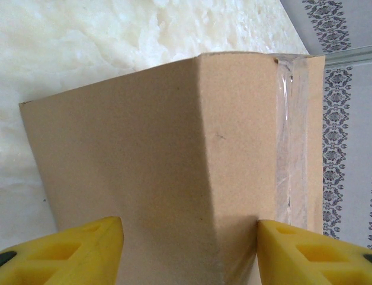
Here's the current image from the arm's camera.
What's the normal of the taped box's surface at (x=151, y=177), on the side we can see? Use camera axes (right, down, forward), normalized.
(-0.62, 0.28, -0.74)
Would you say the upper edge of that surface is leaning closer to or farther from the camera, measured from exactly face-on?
Closer to the camera
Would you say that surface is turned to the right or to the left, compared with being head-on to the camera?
To the left
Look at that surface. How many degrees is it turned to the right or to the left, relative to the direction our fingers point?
38° to the left
